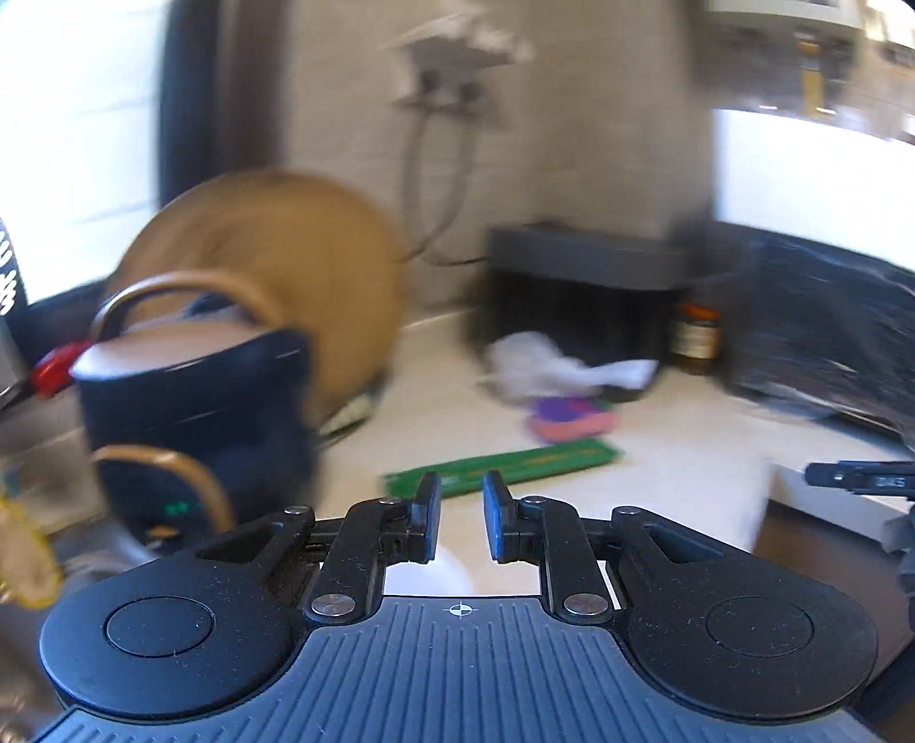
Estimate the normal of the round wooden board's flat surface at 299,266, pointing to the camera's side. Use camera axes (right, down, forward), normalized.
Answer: x=0.45, y=-0.02, z=-0.89
